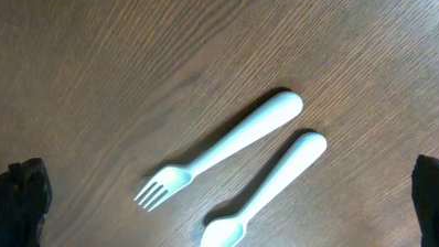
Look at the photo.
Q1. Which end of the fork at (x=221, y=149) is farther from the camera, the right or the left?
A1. the left end

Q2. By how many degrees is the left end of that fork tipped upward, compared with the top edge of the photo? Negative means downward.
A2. -33

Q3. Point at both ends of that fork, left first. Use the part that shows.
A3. (x=136, y=203) and (x=300, y=98)

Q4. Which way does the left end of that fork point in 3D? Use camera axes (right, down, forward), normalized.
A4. (-0.73, 0.49, 0.48)

